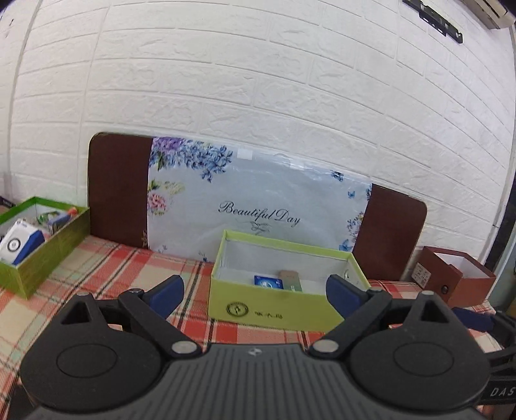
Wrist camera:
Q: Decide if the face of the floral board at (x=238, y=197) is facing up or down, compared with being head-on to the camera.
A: Down
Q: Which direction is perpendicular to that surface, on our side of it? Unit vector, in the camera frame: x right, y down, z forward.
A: [0.07, 0.32, -0.94]
